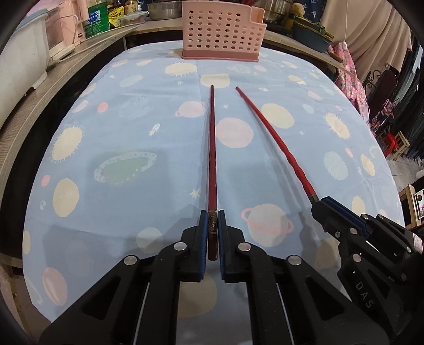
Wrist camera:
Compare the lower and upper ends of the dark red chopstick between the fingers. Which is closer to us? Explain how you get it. Ends: lower column 212, row 260; upper column 212, row 85
Axis, upper to lower (right, down, forward): x=0.00, y=0.84, z=-0.55
Result: the lower end
